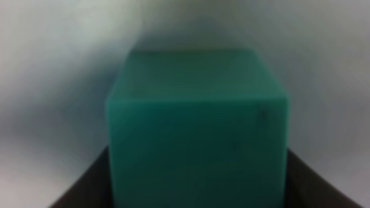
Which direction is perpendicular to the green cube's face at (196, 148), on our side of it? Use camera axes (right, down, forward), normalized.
x=0.02, y=0.38, z=-0.92

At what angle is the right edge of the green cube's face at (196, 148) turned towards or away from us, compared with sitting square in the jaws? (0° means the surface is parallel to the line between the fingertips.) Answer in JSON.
{"direction": "towards", "degrees": 2}

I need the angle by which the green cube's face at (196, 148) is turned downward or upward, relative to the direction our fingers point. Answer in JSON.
{"direction": "up", "degrees": 7}

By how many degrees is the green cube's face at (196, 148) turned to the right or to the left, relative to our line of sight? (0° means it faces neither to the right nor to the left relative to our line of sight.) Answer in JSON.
{"direction": "right", "degrees": 3}

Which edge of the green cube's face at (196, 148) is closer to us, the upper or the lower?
the upper edge

